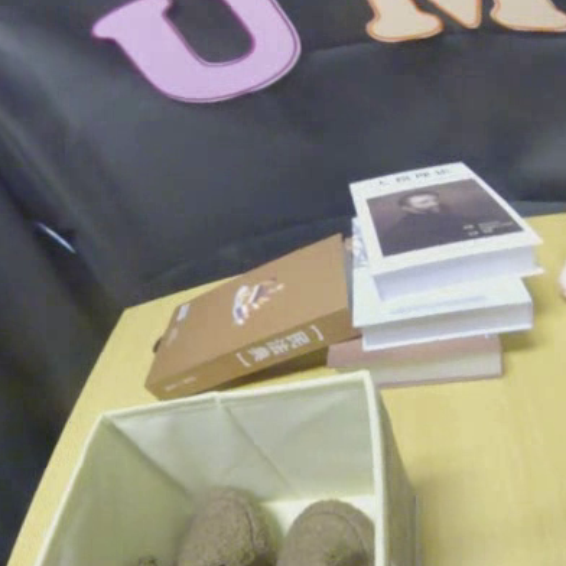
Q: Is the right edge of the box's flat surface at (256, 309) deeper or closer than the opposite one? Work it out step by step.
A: Normal (right, down, forward): x=-0.53, y=-0.73, z=-0.44
Result: Closer.
